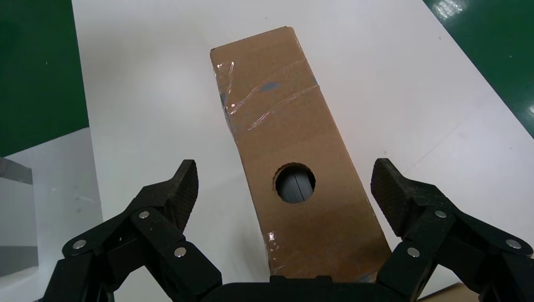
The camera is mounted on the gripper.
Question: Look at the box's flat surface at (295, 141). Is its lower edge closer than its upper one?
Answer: yes

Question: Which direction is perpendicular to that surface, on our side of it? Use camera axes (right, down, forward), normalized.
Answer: x=-0.07, y=-0.32, z=-0.94

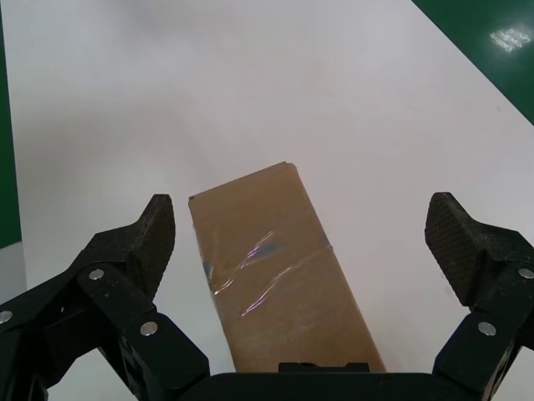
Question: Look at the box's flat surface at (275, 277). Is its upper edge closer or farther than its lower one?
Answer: farther

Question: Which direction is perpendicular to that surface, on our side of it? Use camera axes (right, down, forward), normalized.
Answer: x=-0.11, y=-0.45, z=-0.88

